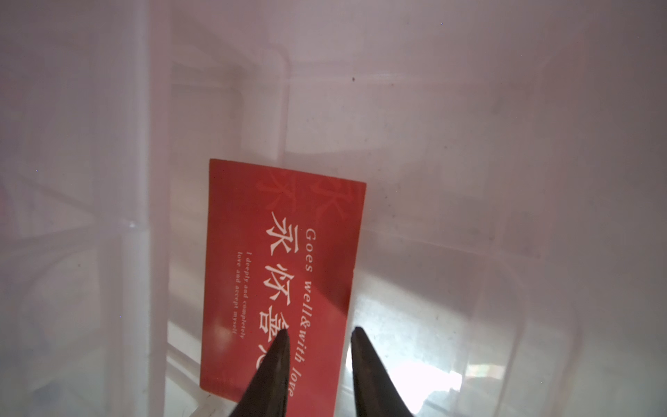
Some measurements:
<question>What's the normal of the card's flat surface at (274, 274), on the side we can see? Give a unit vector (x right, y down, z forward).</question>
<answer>x=-0.22, y=0.11, z=-0.97</answer>
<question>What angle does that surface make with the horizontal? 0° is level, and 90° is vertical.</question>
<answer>8 degrees</answer>
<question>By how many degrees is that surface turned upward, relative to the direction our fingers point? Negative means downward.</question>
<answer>20</answer>
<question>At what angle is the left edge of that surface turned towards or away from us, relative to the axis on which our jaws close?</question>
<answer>Away by 15 degrees</answer>
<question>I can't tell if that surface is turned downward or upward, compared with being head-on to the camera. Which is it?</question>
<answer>Down</answer>
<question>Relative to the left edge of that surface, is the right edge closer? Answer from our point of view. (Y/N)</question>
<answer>Y</answer>
